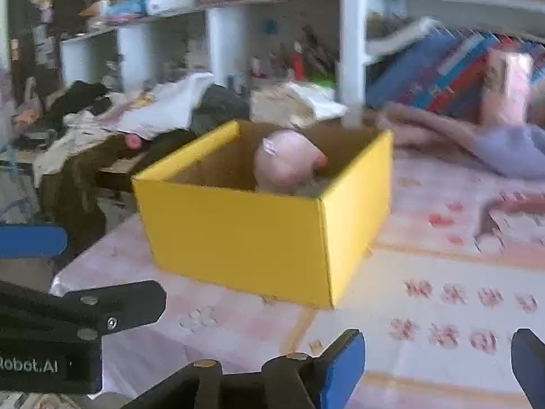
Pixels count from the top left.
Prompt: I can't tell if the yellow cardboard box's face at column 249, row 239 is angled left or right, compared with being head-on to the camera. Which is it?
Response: Left.

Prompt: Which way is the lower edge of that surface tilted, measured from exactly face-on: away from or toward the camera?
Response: Away.

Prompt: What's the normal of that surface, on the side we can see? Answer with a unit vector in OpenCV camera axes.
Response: (-0.48, 0.45, -0.76)

